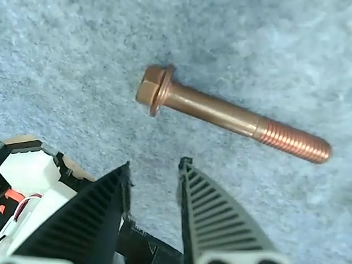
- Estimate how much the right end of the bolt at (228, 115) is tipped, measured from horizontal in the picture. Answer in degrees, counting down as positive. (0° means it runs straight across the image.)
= 21
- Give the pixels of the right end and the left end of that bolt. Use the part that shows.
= (330, 155) and (140, 82)
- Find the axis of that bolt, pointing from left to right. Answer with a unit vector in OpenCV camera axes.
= x=0.93, y=0.37, z=0.03
